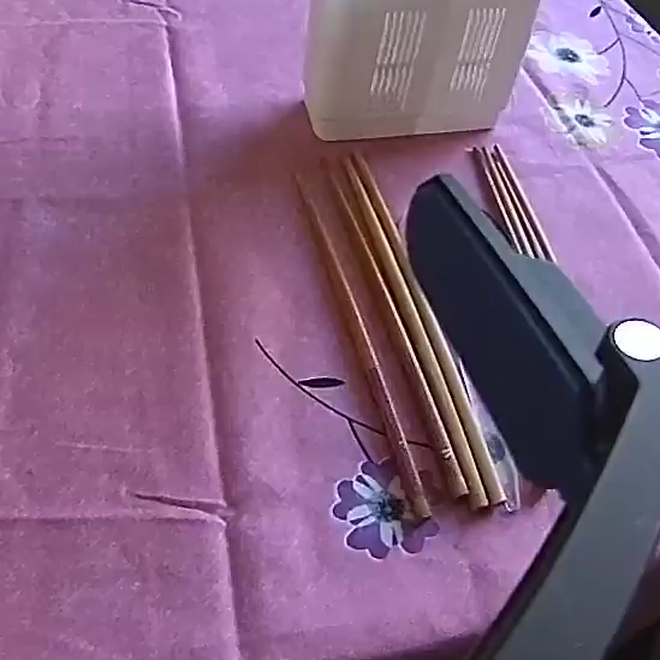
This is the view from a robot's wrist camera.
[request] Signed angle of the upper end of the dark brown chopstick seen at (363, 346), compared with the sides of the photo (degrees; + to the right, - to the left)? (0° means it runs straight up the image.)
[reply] -21
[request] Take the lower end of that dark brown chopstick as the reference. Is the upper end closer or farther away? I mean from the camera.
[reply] farther away
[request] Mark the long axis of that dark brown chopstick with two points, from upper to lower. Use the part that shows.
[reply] (295, 173) and (425, 518)
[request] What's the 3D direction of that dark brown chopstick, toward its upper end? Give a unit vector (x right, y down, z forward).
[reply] x=-0.30, y=-0.81, z=0.51
